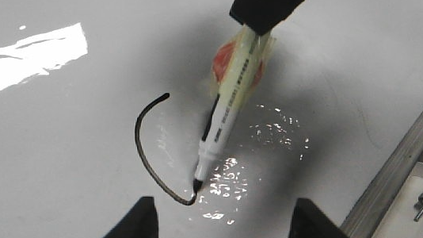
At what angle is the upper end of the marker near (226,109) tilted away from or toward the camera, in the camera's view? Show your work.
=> Ends: upper (258,26); lower (194,191)
Axis, lower to upper (right, down, forward): [0.34, -0.90, -0.27]
Result: toward by 14 degrees
